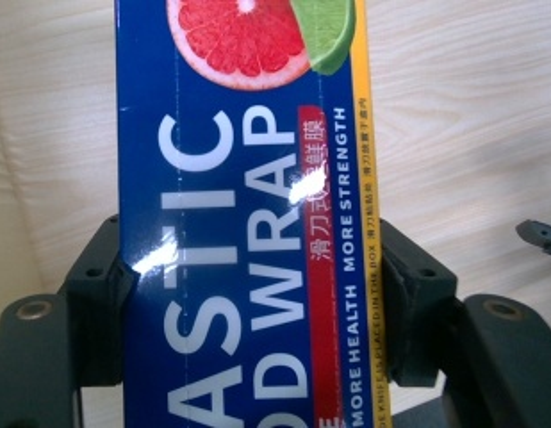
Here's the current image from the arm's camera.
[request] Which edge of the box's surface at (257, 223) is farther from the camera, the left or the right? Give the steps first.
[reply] Normal (right, down, forward): (0.19, -0.10, -0.98)
Result: Right.
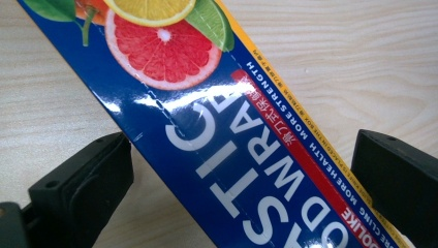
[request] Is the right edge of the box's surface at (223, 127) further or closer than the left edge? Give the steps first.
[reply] Normal (right, down, forward): (0.27, -0.17, -0.95)
Result: Further.
